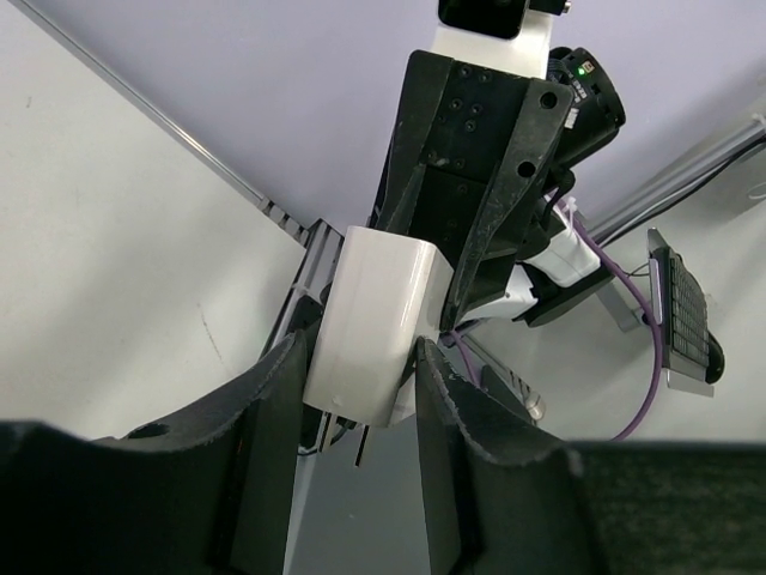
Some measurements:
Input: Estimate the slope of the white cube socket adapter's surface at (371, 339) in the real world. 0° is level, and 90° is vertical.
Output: 67 degrees
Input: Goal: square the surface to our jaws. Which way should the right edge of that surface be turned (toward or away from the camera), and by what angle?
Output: turn it away from the camera by 14 degrees
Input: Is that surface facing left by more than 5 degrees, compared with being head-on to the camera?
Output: yes
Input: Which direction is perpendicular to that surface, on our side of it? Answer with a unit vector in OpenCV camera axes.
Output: (-0.24, -0.20, -0.95)
